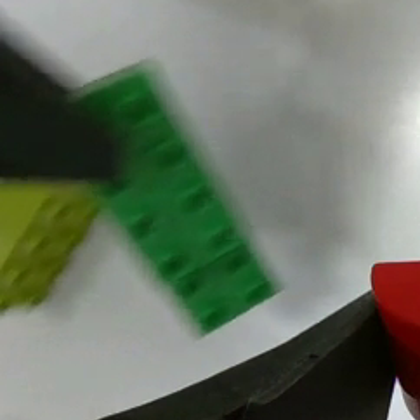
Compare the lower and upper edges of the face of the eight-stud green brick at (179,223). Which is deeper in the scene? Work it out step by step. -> Normal (right, down, forward): (0.19, 0.36, -0.91)
Result: Lower
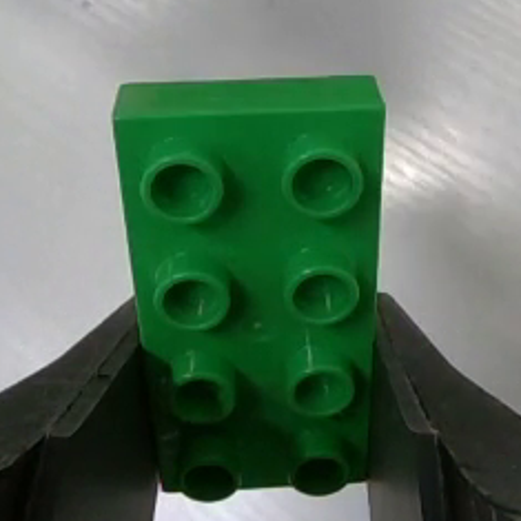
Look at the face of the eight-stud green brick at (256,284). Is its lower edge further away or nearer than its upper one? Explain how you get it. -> Normal (right, down, forward): (-0.01, 0.52, -0.86)
Result: Further away
